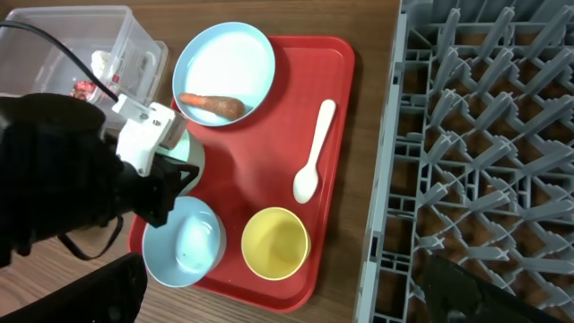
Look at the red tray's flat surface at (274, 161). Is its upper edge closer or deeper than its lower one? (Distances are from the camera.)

Deeper.

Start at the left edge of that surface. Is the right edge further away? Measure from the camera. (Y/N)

N

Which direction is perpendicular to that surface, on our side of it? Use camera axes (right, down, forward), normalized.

x=-0.26, y=-0.28, z=-0.92

